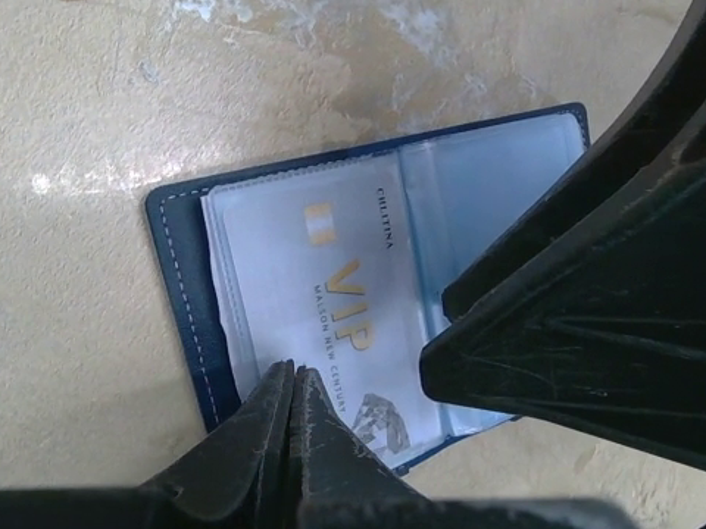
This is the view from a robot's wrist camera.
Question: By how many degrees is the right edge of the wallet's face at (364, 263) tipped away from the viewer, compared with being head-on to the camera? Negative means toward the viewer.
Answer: 31

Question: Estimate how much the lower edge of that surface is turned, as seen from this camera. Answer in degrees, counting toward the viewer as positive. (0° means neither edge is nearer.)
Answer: -2

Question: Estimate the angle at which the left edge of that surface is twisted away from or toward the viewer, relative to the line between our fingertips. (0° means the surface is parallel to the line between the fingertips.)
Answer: 26 degrees toward.

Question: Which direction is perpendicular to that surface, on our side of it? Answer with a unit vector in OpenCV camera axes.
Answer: [0.49, 0.04, -0.87]

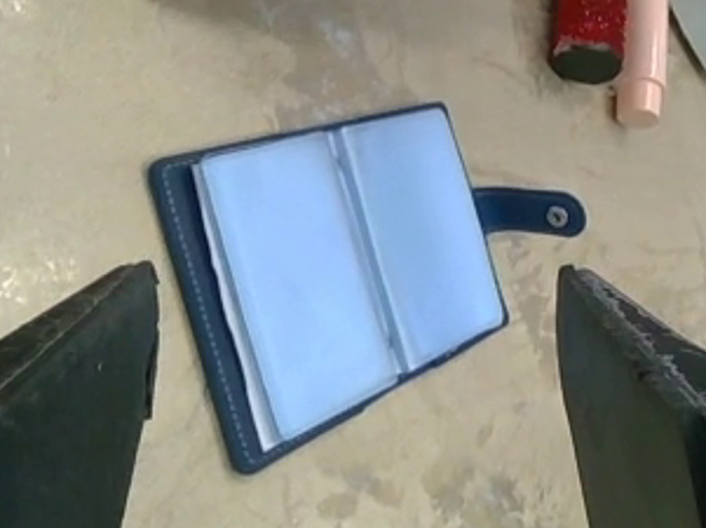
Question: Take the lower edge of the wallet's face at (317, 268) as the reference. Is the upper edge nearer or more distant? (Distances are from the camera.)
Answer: More distant.

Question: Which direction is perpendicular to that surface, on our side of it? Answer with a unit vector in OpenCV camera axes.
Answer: [0.69, -0.17, -0.71]

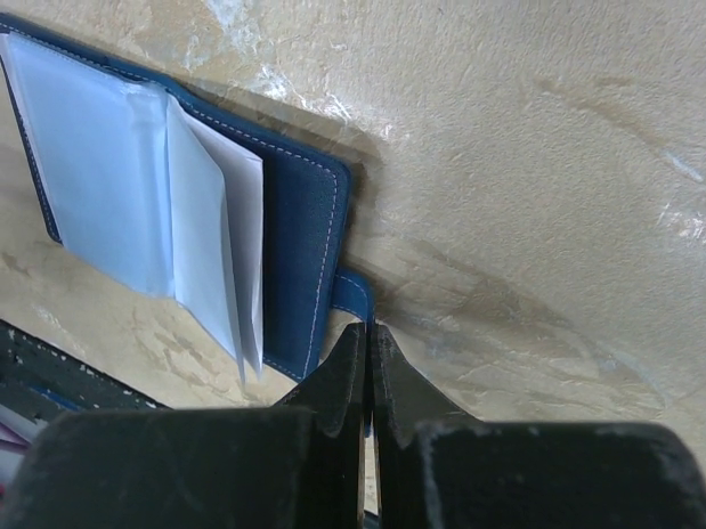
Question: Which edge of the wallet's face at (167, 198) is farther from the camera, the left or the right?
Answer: Left.

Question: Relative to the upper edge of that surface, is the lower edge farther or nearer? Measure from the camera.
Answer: Farther.

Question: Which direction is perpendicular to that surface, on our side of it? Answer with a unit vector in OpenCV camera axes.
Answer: [-0.40, 0.48, -0.78]

